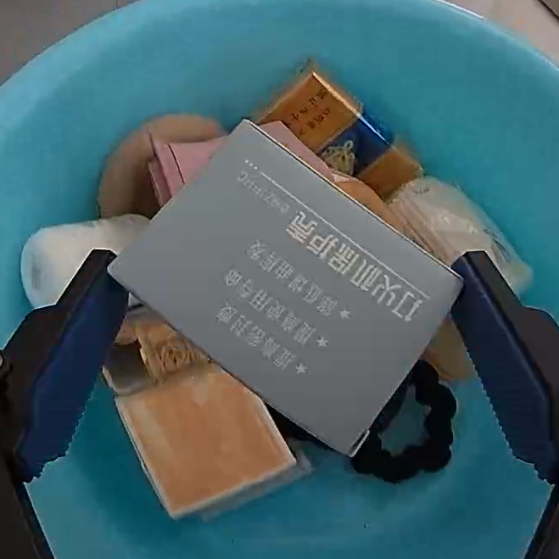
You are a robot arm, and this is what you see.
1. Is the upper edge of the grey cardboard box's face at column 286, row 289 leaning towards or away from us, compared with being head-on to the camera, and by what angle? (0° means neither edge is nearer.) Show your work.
Normal (right, down, forward): [0.07, -0.14, -0.99]
Result: Away from us by 7 degrees
